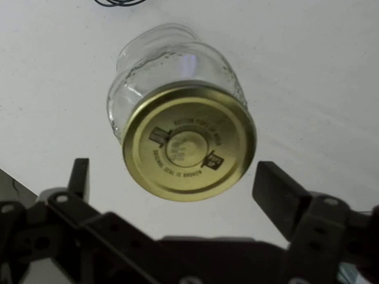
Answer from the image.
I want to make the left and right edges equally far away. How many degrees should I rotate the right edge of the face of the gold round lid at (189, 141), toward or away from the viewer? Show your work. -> Normal (right, down, forward): [0.10, 0.41, -0.91]
Result: turn it toward the viewer by 6°
